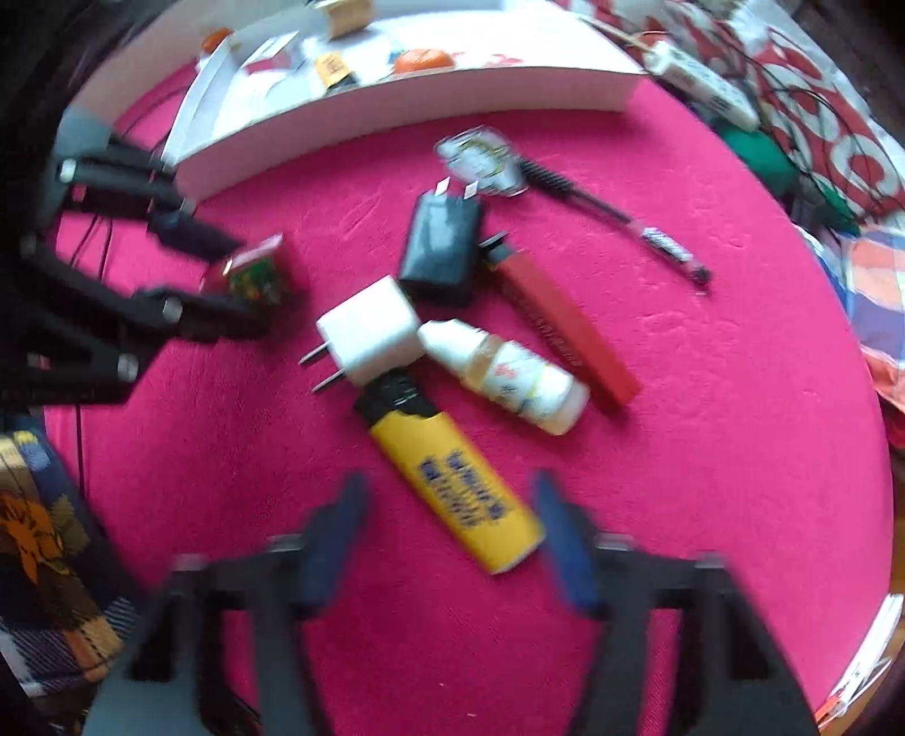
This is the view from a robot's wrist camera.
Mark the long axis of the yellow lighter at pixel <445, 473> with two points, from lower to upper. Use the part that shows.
<522, 561> and <371, 381>
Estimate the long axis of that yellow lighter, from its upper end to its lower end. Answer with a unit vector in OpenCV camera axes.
(0.64, 0.75, -0.19)
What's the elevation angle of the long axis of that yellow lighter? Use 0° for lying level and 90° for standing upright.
1 degree
